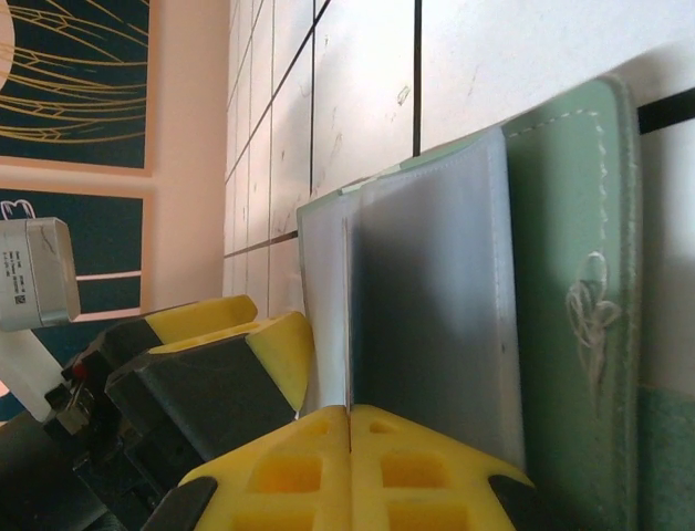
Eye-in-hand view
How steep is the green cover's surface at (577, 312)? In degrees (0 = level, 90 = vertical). 1°.
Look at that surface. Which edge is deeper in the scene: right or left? The left edge.
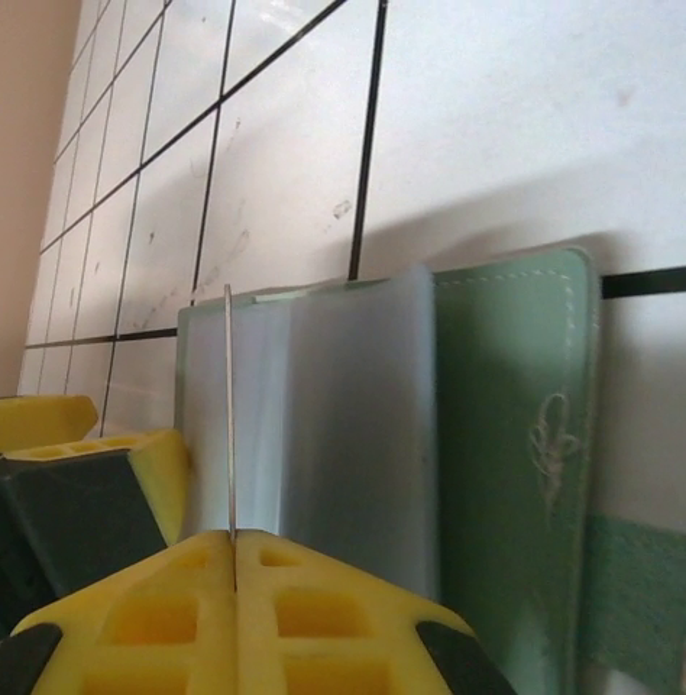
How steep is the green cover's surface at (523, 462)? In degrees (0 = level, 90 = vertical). 0°.
